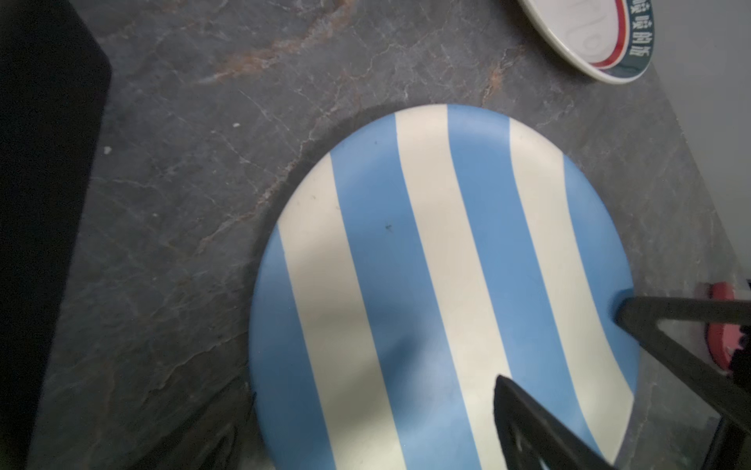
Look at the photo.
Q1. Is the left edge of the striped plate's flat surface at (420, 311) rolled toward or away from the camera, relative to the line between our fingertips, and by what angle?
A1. Toward by 17°

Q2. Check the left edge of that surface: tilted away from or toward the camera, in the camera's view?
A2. Toward

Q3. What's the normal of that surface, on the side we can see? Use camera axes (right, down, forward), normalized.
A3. x=0.31, y=-0.15, z=-0.94

